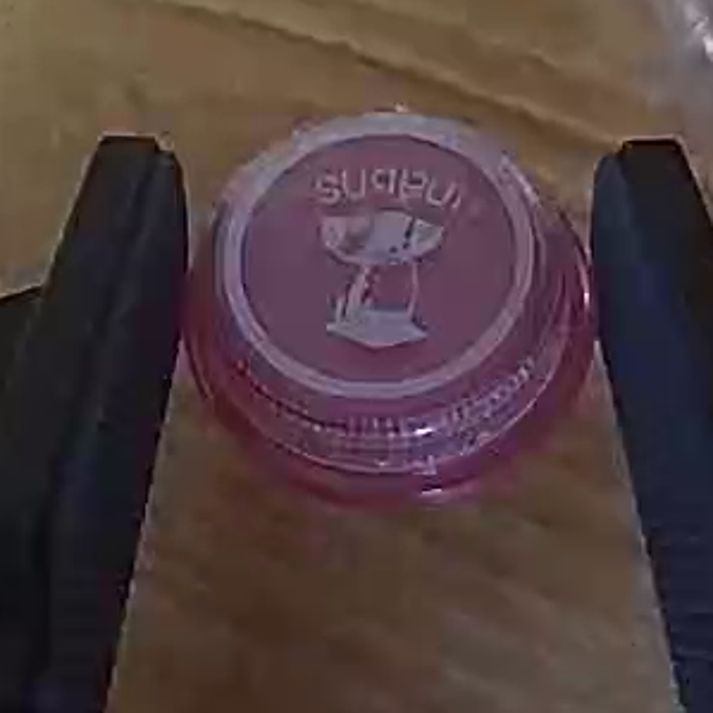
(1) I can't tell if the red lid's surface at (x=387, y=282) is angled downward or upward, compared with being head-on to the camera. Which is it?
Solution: Up.
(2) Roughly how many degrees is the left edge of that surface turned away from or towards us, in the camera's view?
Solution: 5° away.
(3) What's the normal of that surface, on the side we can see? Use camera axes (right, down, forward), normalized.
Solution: [-0.10, -0.34, -0.94]
